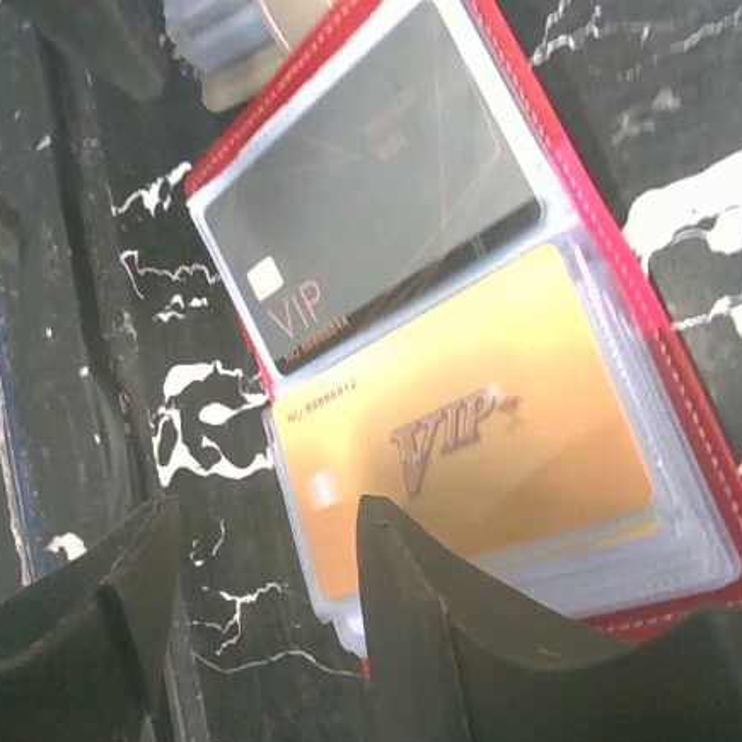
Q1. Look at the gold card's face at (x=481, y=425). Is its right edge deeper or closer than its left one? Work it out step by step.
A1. Normal (right, down, forward): x=-0.60, y=0.00, z=-0.80
Result: closer

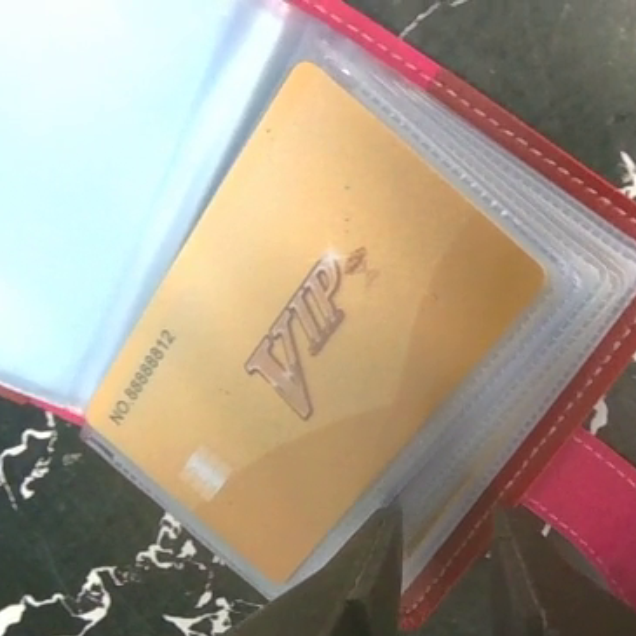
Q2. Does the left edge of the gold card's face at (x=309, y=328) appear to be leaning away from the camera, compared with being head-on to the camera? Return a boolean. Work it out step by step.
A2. Normal (right, down, forward): x=-0.37, y=0.18, z=-0.91
Result: true

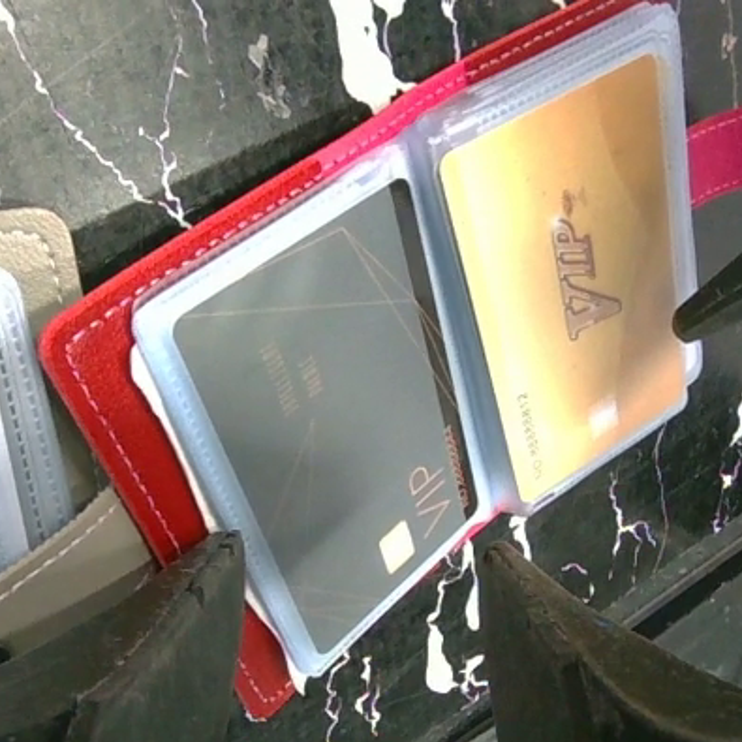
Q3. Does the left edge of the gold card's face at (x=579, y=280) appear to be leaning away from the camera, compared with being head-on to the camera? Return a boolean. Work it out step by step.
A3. Normal (right, down, forward): x=0.53, y=0.31, z=-0.79
Result: false

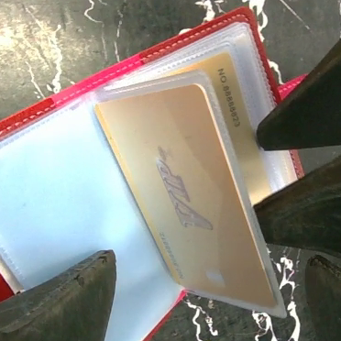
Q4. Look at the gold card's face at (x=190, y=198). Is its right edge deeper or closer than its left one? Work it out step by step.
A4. Normal (right, down, forward): x=-0.66, y=0.44, z=-0.60
Result: closer

